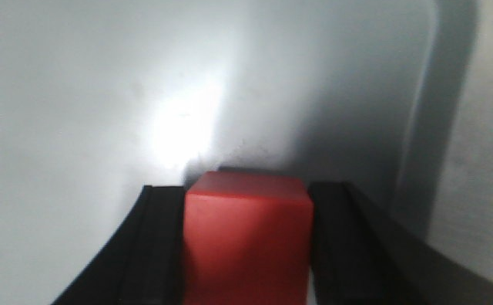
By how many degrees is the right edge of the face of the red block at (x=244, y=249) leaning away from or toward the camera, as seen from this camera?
1° away
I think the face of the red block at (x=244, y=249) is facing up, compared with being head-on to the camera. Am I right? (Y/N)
N
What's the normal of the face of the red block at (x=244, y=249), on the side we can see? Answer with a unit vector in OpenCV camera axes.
x=0.02, y=0.12, z=-0.99
